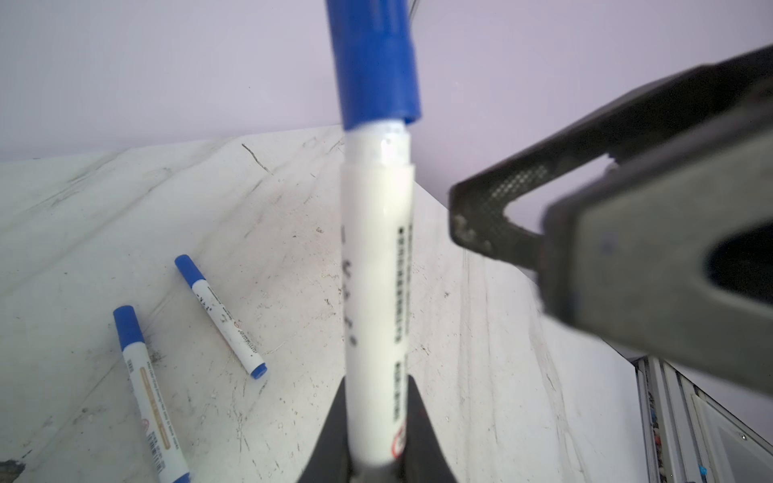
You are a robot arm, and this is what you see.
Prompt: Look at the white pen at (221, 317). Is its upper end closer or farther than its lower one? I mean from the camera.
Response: farther

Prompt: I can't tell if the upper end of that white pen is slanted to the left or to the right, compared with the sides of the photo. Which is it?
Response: left

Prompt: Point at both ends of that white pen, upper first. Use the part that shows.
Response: (178, 256) and (262, 374)

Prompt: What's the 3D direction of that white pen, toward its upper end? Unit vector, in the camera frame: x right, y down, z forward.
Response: [-0.72, -0.65, 0.25]

